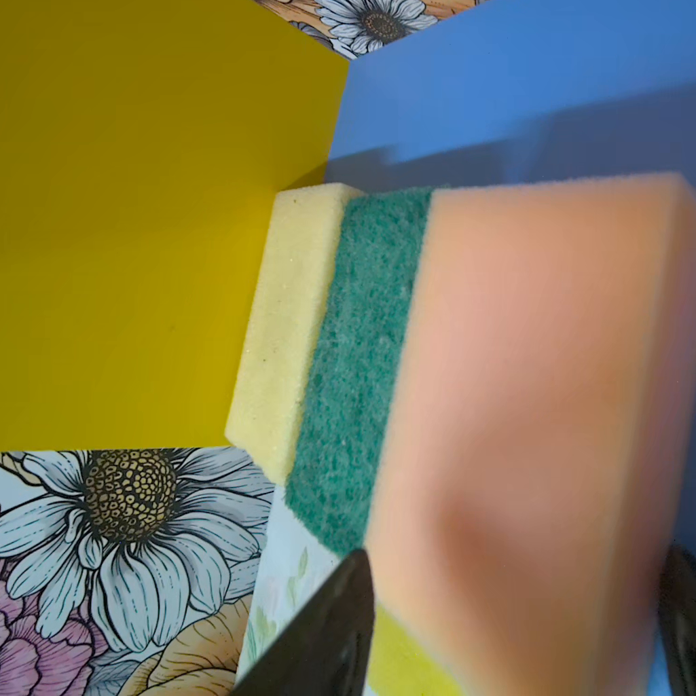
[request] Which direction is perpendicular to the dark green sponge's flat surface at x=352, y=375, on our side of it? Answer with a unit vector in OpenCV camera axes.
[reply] (-0.87, -0.12, -0.47)
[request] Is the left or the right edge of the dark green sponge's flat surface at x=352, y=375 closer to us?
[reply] The right edge.
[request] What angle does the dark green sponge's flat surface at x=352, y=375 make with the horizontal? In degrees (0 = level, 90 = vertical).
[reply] 0°.
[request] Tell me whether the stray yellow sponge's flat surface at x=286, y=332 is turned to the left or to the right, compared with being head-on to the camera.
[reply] To the left.
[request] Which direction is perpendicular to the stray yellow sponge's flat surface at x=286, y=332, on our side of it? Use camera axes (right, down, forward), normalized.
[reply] (-0.86, -0.12, -0.49)
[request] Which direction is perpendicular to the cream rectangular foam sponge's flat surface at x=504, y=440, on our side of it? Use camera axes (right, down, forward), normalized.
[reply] (-0.84, -0.13, -0.53)
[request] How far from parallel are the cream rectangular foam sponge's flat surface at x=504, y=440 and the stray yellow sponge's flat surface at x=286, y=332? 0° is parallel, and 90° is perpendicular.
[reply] 3°.
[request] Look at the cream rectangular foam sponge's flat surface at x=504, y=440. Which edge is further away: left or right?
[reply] The left edge.
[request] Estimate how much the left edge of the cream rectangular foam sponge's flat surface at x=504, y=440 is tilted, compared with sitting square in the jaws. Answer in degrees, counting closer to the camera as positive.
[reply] -38
